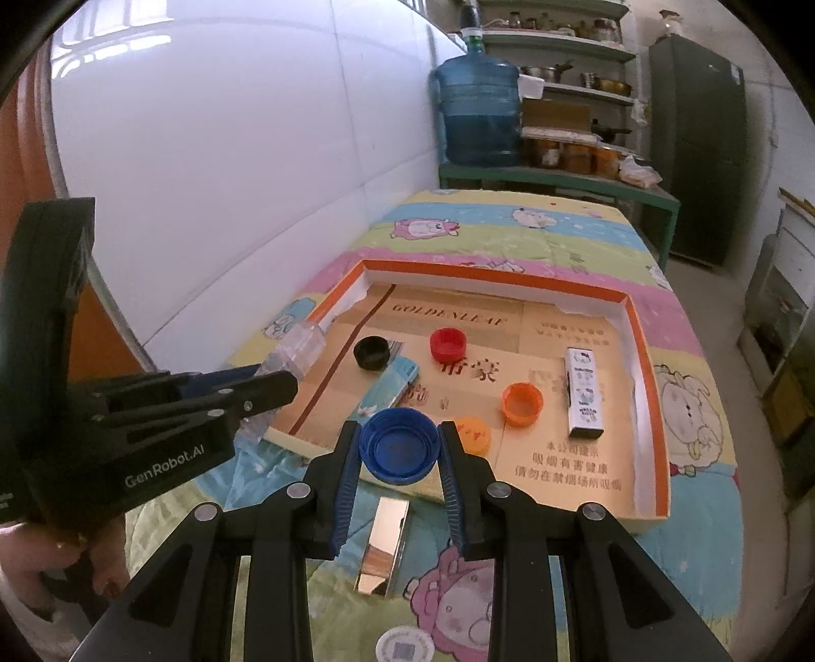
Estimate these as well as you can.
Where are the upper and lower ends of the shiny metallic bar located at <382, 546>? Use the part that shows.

<396, 497> and <368, 594>

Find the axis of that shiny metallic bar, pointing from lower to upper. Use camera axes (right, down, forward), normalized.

(0.23, -0.65, 0.72)

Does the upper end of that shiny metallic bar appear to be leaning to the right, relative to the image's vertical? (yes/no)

yes

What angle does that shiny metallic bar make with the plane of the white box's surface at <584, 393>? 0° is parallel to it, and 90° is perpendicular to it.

1 degree

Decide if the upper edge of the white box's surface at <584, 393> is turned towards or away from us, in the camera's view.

away

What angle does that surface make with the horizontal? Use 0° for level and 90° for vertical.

3 degrees

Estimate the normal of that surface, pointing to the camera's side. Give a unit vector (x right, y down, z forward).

(-0.15, -0.74, -0.66)

